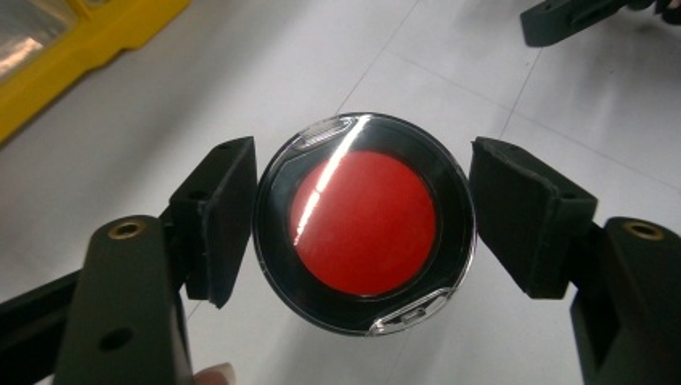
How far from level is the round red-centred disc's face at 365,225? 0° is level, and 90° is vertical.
11°
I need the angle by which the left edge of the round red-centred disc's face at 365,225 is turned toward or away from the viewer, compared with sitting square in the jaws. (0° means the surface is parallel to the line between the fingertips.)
2° toward
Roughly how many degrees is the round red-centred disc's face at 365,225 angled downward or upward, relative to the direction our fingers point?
29° up
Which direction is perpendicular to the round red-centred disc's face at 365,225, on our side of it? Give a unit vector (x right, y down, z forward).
(0.04, -0.21, -0.98)
